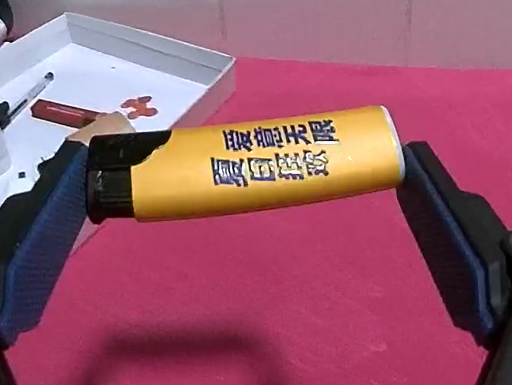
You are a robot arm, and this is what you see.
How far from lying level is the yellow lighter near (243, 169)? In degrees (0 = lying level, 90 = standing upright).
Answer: 3°
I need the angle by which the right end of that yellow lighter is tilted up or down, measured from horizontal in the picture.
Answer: 7° up
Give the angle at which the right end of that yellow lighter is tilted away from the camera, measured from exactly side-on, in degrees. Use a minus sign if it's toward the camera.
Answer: 4
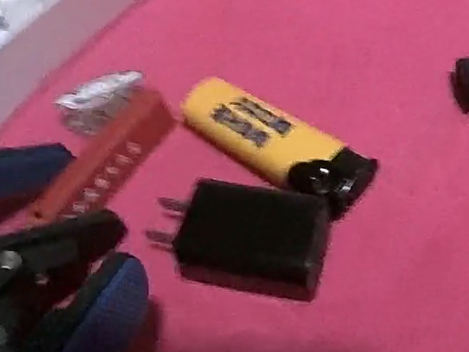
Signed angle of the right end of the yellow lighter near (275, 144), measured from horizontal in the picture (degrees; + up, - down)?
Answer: -30
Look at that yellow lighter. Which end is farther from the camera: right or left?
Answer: Left
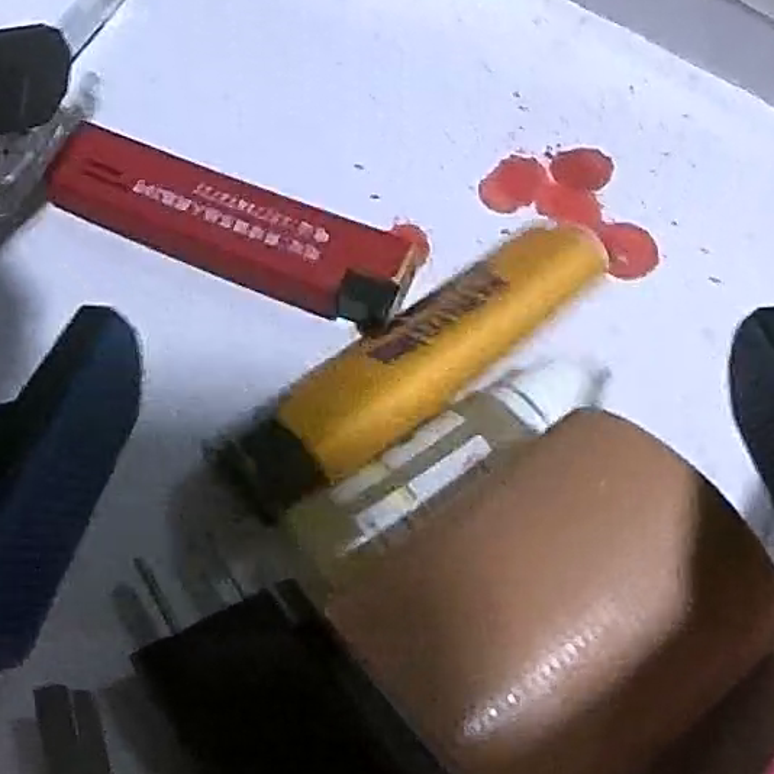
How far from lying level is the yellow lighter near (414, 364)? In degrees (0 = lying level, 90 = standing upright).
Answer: 3°
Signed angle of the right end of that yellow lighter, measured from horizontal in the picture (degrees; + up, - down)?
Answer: 37
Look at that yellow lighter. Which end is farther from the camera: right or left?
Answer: Right
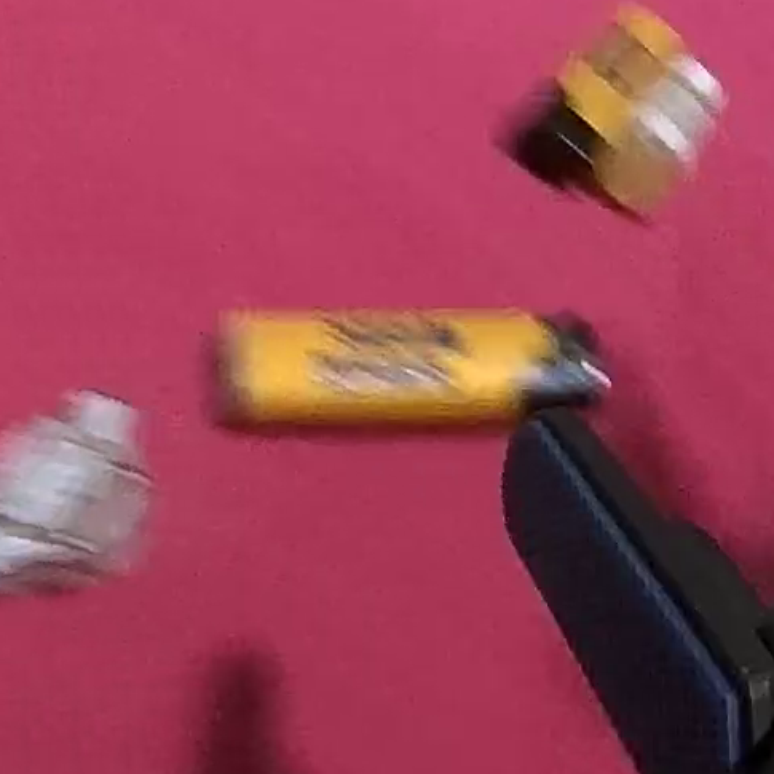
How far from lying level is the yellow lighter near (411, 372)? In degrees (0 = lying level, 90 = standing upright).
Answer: 1°
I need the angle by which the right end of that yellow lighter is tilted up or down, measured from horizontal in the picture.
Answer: 1° up
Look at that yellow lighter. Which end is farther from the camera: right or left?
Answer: Right
